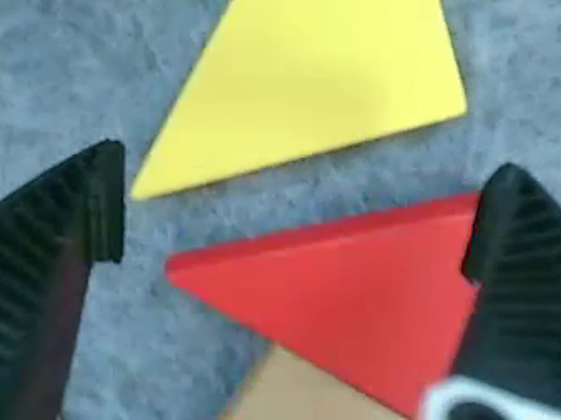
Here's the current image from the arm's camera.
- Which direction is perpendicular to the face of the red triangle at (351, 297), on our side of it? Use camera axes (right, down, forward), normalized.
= [0.00, 0.42, -0.91]
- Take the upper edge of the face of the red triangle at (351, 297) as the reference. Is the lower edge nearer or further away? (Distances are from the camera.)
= Further away
